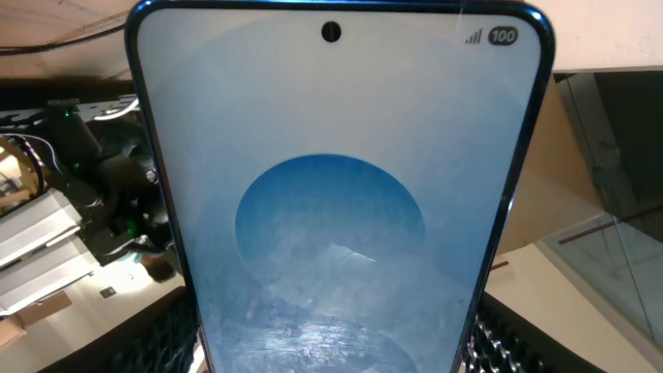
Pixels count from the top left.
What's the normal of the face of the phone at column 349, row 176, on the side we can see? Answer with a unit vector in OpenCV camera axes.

(-0.05, 0.43, -0.90)

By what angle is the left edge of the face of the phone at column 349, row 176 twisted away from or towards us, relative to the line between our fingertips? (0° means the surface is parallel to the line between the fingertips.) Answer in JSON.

{"direction": "away", "degrees": 2}

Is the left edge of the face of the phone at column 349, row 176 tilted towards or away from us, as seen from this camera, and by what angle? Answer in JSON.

{"direction": "none", "degrees": 0}

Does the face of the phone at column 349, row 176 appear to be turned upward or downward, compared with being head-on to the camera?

Down

